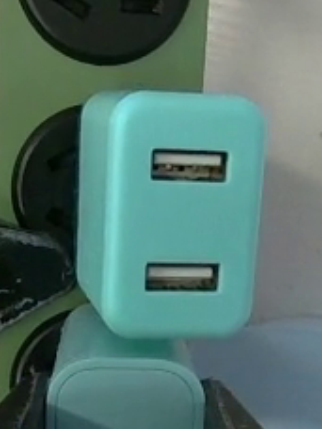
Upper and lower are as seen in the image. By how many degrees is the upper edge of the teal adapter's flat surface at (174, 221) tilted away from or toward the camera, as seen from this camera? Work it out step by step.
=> Normal (right, down, forward): [0.16, 0.05, -0.99]
Result: 4 degrees toward.
